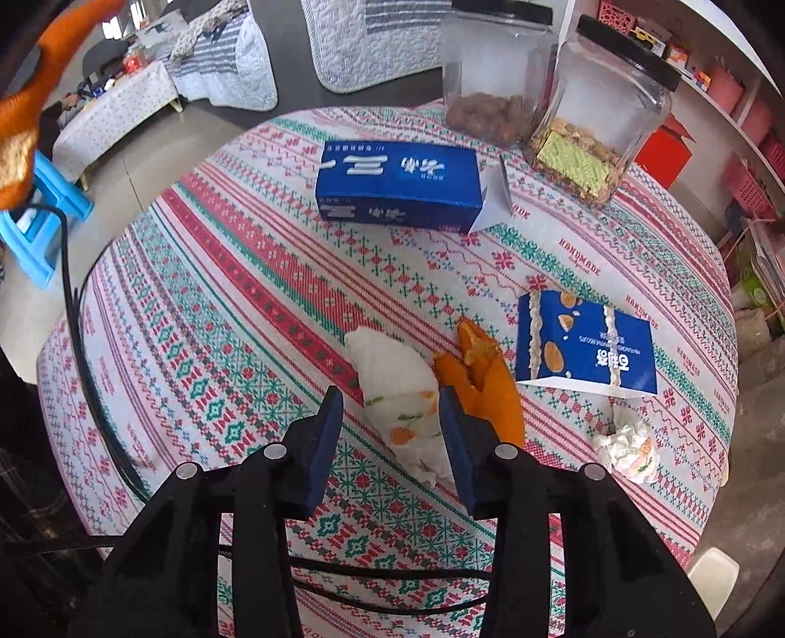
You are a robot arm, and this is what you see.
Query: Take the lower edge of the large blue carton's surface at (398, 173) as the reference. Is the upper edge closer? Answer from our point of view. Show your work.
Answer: Normal (right, down, forward): [0.01, -0.26, -0.97]
Result: no
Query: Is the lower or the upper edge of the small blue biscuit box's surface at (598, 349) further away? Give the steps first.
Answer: Normal (right, down, forward): [0.02, -0.43, -0.90]
Result: upper
